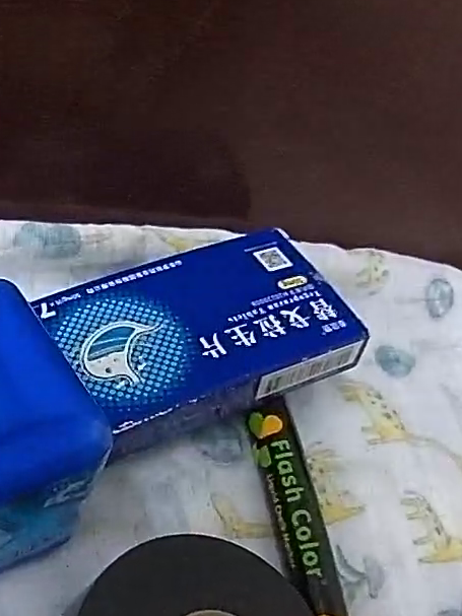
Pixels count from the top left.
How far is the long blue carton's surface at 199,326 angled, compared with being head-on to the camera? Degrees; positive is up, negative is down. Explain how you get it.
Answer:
Normal (right, down, forward): (0.17, -0.67, -0.72)
Result: 41
